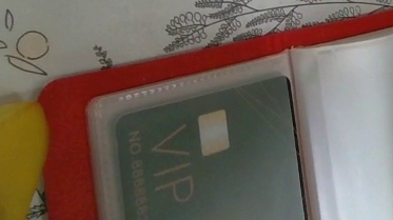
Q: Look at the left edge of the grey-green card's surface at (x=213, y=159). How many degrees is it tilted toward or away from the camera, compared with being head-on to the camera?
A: toward the camera by 26°
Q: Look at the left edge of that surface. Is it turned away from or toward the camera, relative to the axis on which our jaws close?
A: toward the camera
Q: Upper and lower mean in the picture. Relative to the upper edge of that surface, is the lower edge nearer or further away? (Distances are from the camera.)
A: further away
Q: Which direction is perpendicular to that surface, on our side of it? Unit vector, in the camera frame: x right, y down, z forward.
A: (0.38, 0.17, -0.91)
